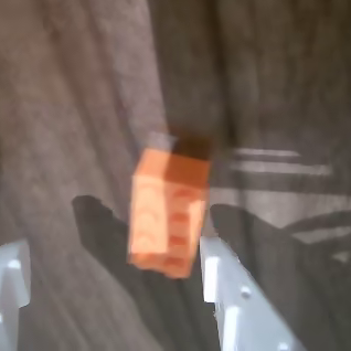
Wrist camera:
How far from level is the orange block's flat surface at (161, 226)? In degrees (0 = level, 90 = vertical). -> 4 deg
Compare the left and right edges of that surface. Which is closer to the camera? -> the right edge
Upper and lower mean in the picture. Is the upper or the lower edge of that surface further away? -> the lower edge
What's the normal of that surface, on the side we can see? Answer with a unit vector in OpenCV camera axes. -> (-0.24, 0.57, -0.79)
